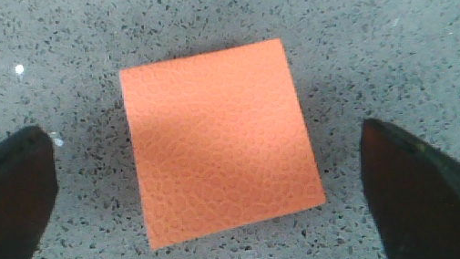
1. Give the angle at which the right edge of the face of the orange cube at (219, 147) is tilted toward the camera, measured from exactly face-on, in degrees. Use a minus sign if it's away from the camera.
-5
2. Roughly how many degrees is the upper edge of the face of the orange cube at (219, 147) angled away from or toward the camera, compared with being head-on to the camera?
away from the camera by 5°
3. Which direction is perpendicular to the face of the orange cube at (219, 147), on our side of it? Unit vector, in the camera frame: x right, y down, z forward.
[0.11, -0.12, -0.99]
